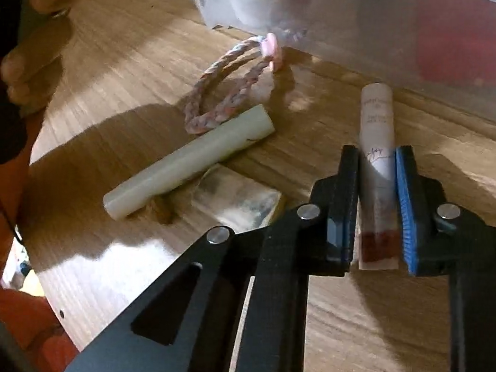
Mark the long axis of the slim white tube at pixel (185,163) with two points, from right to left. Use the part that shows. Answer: (268,115) and (107,212)
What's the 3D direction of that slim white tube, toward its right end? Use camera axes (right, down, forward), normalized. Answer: (0.85, -0.50, -0.17)
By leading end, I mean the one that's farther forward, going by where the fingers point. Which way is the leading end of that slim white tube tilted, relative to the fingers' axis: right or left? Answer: Right.
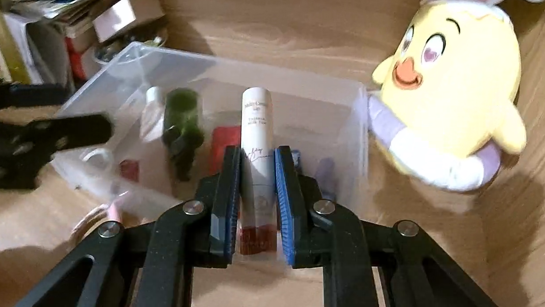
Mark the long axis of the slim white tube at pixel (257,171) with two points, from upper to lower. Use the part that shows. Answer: (254,87) and (260,254)
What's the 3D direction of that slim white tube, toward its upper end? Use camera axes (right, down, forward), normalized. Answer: (-0.06, -0.92, 0.38)
